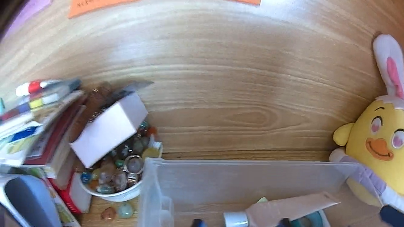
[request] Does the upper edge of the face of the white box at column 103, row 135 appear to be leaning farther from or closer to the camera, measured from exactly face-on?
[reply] Closer
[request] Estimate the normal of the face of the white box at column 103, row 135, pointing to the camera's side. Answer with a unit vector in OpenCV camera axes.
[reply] [0.16, 0.34, -0.93]
